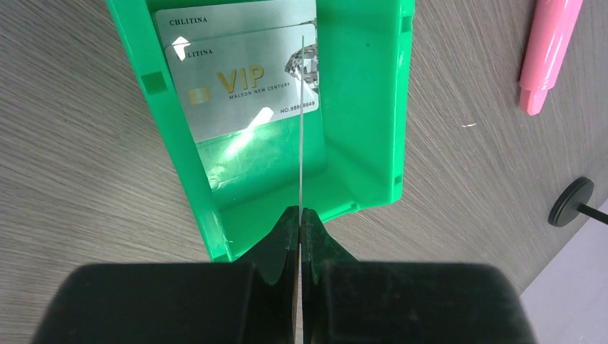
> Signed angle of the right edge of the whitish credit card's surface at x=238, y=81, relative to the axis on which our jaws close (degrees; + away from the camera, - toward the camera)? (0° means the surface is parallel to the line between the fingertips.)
27
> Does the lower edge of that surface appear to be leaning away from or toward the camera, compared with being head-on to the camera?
away
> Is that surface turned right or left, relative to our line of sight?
right
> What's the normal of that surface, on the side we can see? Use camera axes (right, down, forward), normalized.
[0.46, 0.47, -0.76]
